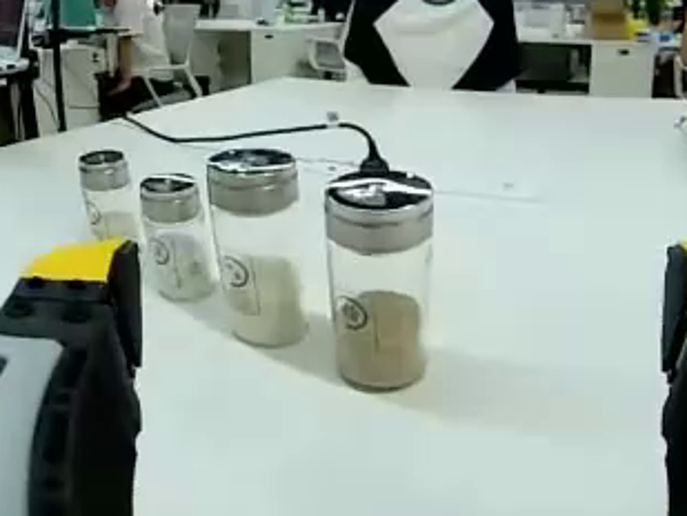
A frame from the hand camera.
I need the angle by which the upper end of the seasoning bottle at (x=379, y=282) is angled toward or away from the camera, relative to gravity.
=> 1° away from the camera
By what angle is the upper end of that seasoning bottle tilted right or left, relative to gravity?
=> 0°
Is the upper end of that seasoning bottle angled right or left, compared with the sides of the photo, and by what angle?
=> 2° left
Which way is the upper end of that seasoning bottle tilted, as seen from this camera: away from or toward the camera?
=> toward the camera
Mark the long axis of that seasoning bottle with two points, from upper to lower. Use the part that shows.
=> (x=376, y=172) and (x=382, y=390)
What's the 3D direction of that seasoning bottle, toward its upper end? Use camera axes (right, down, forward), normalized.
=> [-0.04, -0.87, -0.50]
